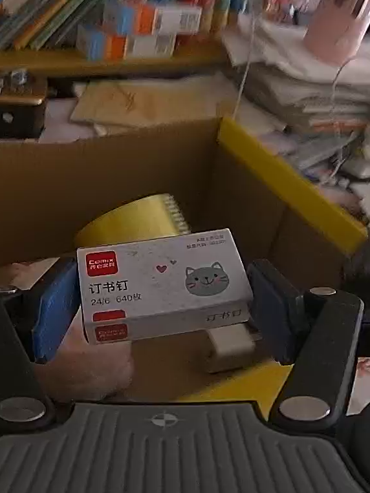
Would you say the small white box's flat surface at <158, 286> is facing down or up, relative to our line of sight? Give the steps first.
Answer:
Normal (right, down, forward): (0.01, -0.62, -0.78)
Result: Up.
